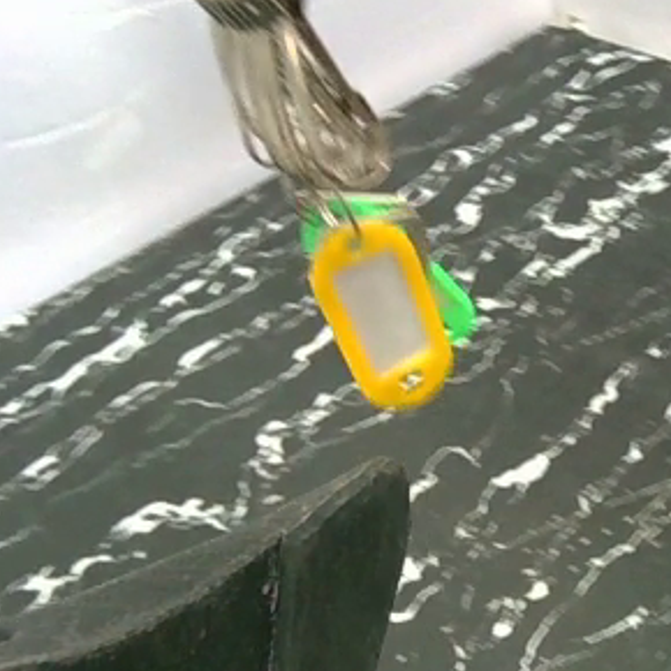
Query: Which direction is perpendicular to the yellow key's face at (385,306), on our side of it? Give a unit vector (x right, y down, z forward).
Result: [0.11, 0.56, -0.82]
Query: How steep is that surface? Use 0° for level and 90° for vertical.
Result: 89°.
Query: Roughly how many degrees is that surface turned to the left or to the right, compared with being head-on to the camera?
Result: 10° right.
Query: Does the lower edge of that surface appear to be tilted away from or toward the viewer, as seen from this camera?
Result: Away.
